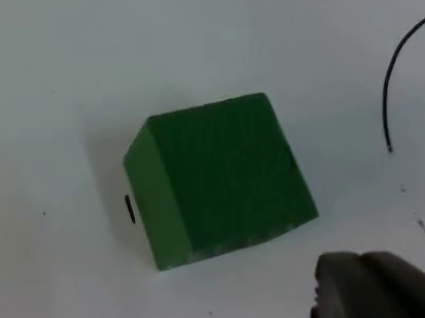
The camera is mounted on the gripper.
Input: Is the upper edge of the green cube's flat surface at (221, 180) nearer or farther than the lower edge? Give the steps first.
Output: Normal (right, down, forward): [0.23, -0.32, -0.92]
Result: farther
